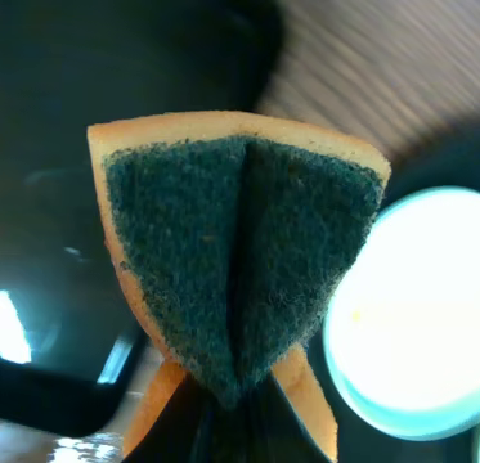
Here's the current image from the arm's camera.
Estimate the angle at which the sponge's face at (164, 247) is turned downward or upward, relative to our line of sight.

8° down

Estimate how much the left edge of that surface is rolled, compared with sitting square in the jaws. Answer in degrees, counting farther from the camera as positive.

-6

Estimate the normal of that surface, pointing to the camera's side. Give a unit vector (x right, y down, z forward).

x=0.13, y=0.10, z=-0.99

